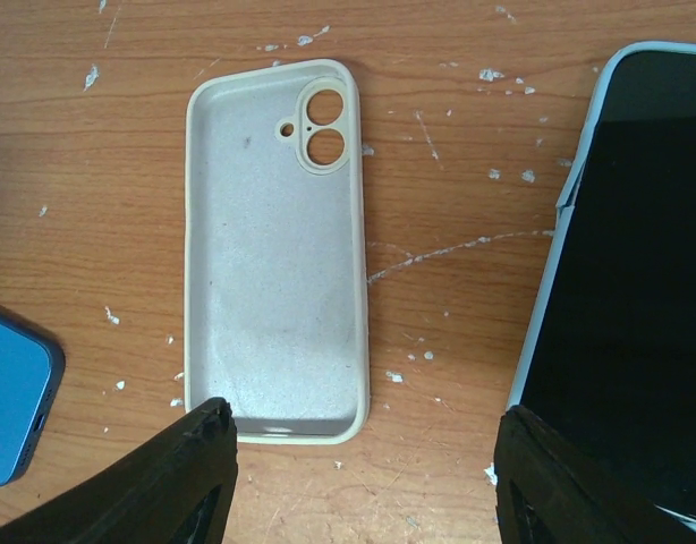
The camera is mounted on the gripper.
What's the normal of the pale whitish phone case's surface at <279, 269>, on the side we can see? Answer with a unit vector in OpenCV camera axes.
[-0.26, -0.09, -0.96]
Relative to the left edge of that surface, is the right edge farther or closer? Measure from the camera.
Closer
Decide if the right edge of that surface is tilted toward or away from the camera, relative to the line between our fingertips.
Toward the camera
